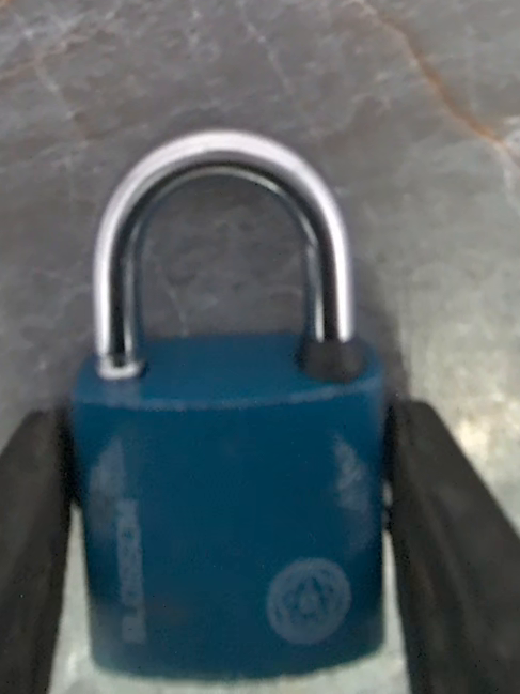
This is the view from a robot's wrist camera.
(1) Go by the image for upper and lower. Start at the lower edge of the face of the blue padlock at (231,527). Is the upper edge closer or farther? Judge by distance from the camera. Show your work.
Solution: Normal (right, down, forward): (0.07, 0.44, -0.89)
Result: closer
